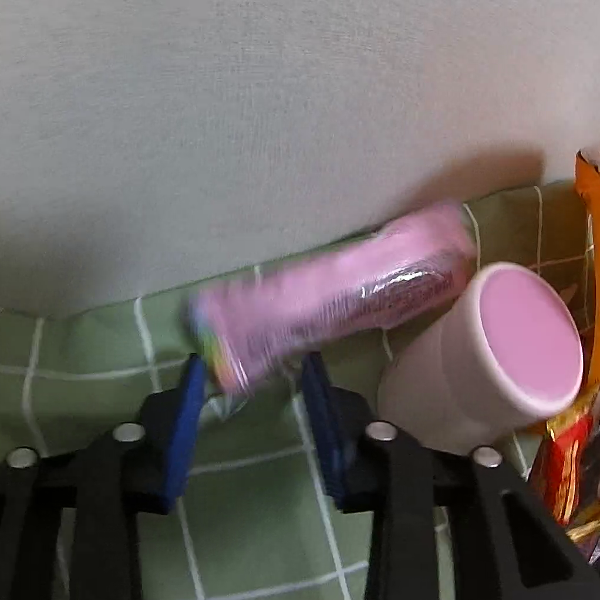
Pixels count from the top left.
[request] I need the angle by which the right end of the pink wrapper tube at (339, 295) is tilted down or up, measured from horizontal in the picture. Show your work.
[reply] Ends: right (474, 237); left (200, 348)
Result: 22 deg up.
